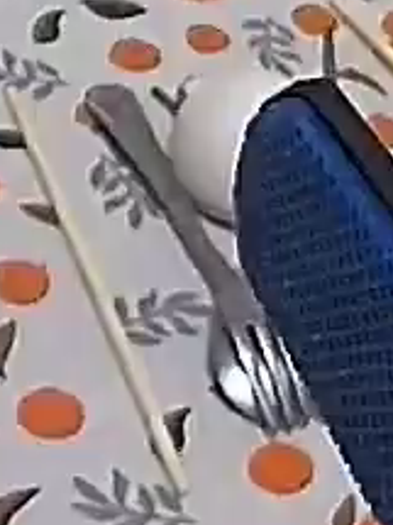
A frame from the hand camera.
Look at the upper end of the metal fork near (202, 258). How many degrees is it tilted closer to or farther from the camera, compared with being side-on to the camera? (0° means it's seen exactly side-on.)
farther by 37°

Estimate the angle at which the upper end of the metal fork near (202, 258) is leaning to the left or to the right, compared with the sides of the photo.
left by 27°

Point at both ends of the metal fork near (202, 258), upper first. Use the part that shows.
(109, 80) and (291, 435)

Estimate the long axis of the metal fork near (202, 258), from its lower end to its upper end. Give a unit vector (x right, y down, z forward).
[-0.38, -0.72, 0.59]

